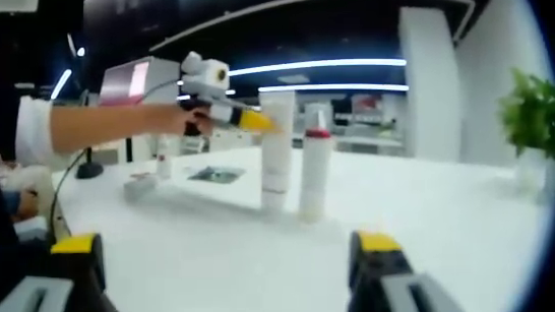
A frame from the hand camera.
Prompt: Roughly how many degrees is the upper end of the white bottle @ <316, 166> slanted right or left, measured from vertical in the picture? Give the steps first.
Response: Ends: upper <318, 111>; lower <309, 222>
Result: right by 5°

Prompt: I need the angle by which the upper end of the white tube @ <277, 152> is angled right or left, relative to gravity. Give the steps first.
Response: Ends: upper <282, 91>; lower <270, 213>
Axis, lower to upper (right, down, forward): (0.09, -0.99, -0.12)
Up: (0.04, -0.99, -0.15)
Result: right by 3°

